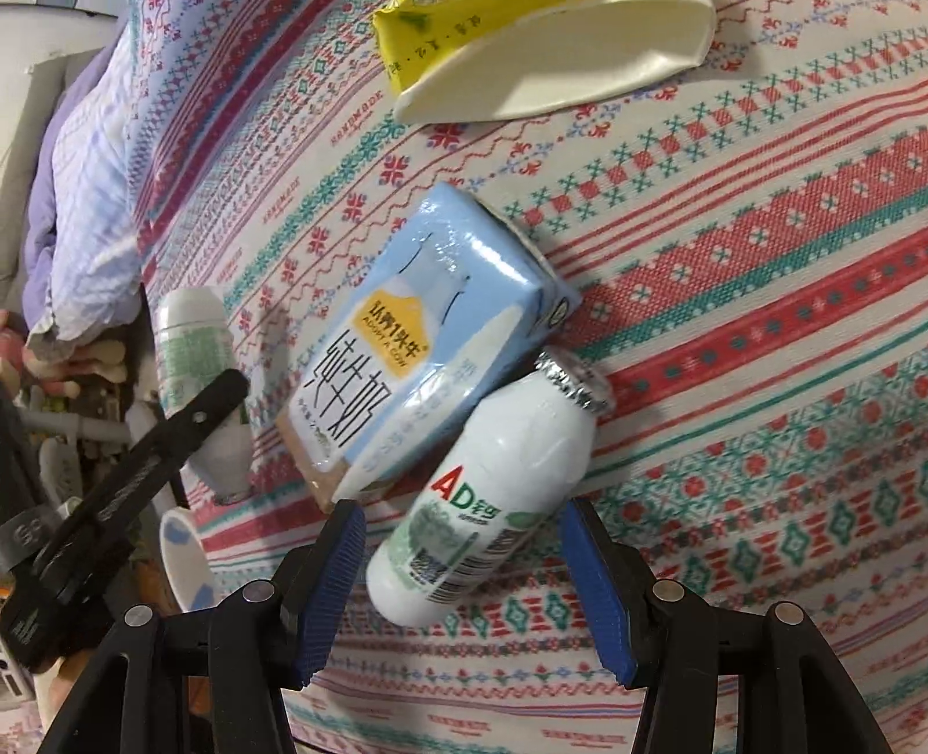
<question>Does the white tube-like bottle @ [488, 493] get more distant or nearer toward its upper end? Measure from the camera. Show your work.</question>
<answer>Ends: upper [585, 364]; lower [384, 617]
Axis, lower to upper (right, down, forward): x=0.53, y=-0.80, z=-0.28
Result: Nearer.</answer>
